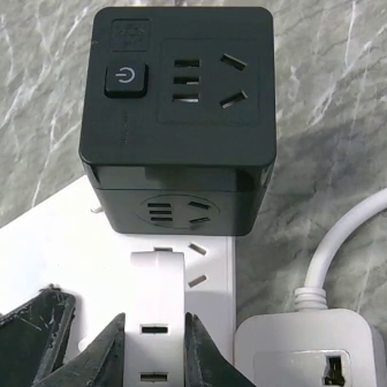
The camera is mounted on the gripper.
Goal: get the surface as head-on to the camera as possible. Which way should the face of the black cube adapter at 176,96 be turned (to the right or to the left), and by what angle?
turn it to the right by 7°
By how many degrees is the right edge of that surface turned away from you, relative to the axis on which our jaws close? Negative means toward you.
-5
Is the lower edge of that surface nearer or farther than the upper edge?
nearer
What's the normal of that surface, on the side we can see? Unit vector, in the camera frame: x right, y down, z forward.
x=-0.07, y=-0.40, z=-0.92
